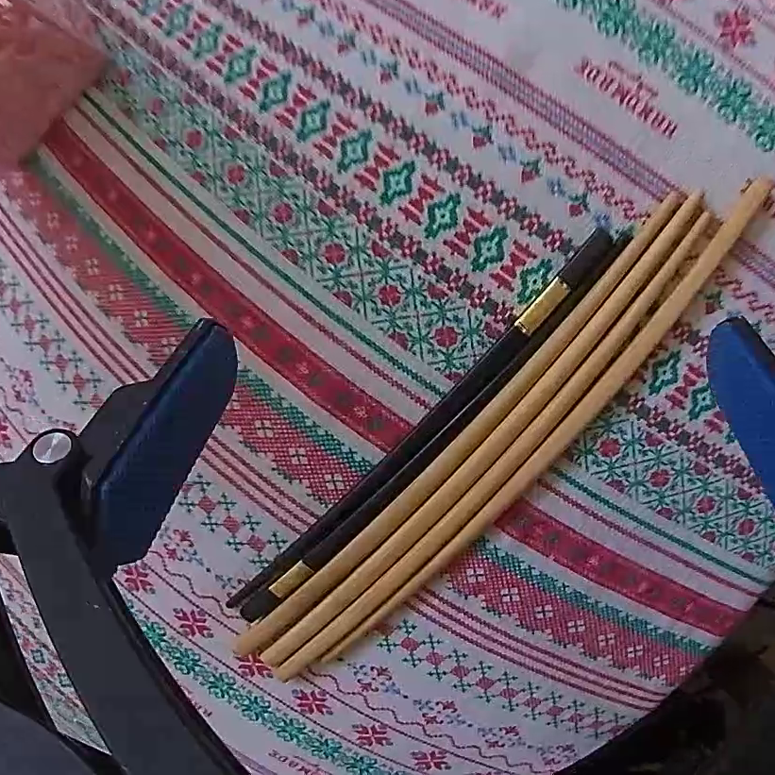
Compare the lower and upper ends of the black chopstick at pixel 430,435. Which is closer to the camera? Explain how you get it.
Ends: upper 610,235; lower 237,615
Axis, lower to upper (right, down, forward): x=0.66, y=-0.71, z=-0.23
Result: upper
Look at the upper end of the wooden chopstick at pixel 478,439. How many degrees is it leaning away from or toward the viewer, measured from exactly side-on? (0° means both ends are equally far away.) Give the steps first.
Ends: upper 692,190; lower 237,654
Axis, lower to upper (right, down, forward): x=0.66, y=-0.71, z=-0.22
Result: 15° toward
